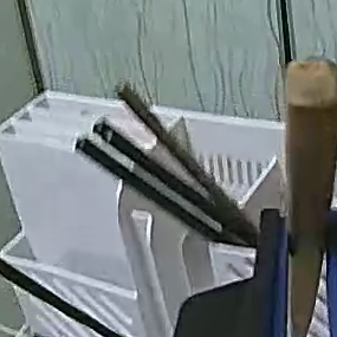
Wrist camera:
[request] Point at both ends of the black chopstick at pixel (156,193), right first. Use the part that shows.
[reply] (235,246) and (78,139)
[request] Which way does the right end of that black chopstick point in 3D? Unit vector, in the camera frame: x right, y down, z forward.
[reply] x=0.72, y=0.51, z=0.46
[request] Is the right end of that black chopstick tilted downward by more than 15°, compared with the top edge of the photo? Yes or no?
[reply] Yes
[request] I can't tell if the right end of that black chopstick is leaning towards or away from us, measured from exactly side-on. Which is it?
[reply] Away
